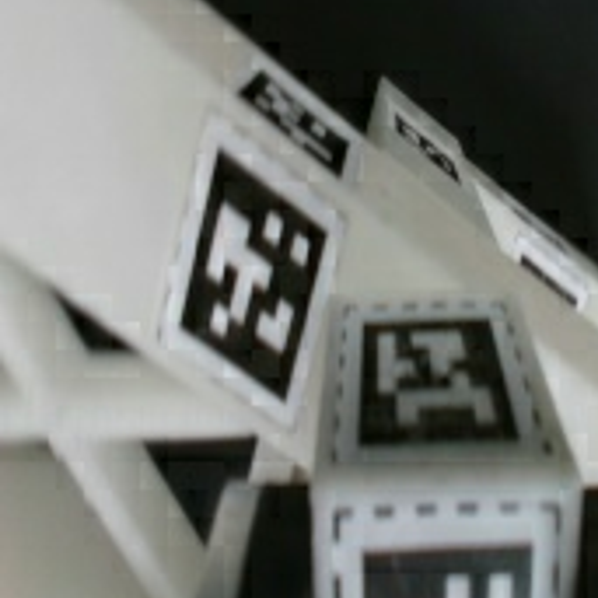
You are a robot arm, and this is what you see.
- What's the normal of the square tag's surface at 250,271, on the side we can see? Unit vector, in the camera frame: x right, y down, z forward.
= x=-0.20, y=0.31, z=-0.93
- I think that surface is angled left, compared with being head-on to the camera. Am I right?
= Yes
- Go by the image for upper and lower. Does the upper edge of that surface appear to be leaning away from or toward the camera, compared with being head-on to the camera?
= Toward the camera
